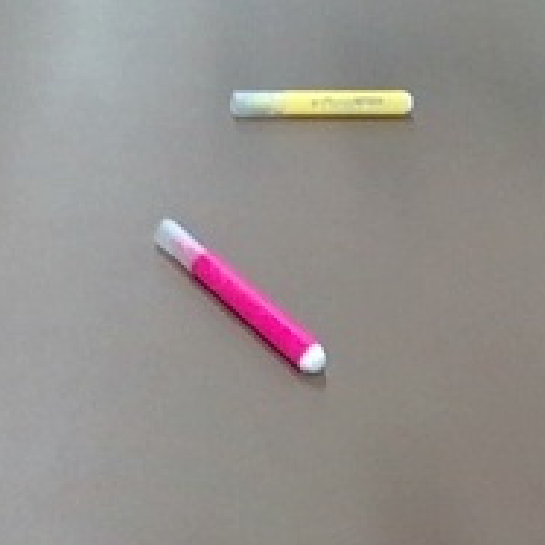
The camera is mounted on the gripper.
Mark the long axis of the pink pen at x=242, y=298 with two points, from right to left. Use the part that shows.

x=324, y=369 and x=158, y=226

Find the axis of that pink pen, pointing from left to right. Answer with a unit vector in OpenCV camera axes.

x=0.63, y=0.51, z=-0.59

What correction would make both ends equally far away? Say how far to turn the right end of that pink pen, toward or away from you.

Turn it 37 deg away from me.

